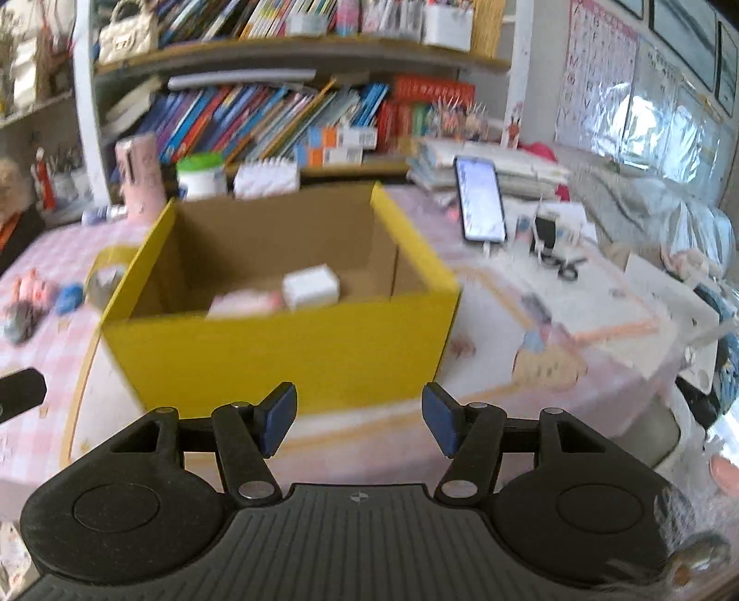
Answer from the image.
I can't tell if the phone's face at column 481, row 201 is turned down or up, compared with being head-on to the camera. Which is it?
up
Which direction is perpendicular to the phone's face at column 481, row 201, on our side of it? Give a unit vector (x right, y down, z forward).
x=0.06, y=-0.24, z=-0.97
